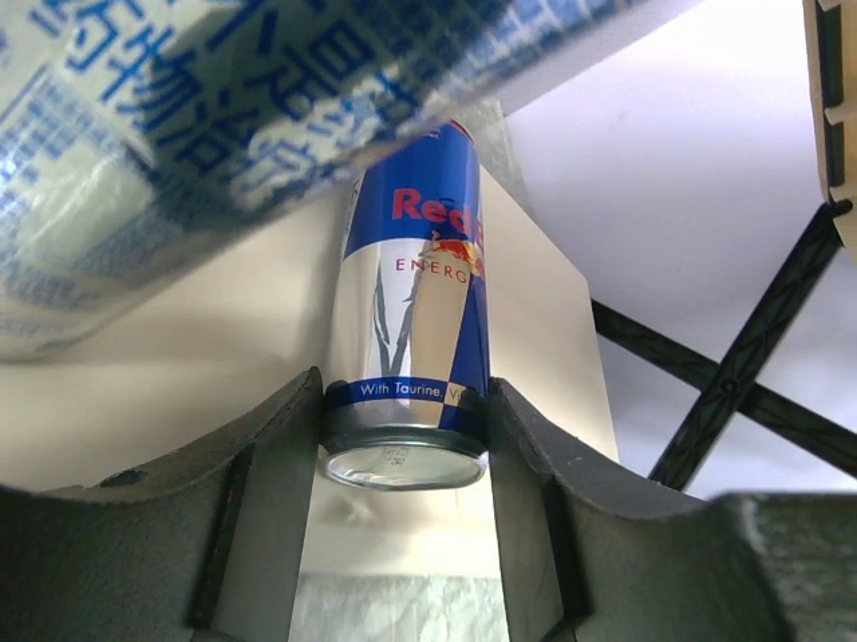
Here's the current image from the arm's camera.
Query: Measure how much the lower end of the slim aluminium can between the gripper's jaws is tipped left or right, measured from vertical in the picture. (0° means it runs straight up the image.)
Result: Left by 3°.
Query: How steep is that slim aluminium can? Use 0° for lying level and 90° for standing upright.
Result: 1°.
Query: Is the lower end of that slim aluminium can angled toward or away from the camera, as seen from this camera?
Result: Toward.
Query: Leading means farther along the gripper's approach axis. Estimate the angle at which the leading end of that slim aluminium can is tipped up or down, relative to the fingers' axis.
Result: Up by 9°.
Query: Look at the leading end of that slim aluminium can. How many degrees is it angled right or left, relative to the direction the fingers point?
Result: Right by 1°.
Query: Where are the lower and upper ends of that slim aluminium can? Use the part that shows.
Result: x=400, y=490 and x=418, y=120
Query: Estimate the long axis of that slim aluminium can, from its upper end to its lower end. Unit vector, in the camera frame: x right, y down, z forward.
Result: (-0.02, 0.86, -0.51)
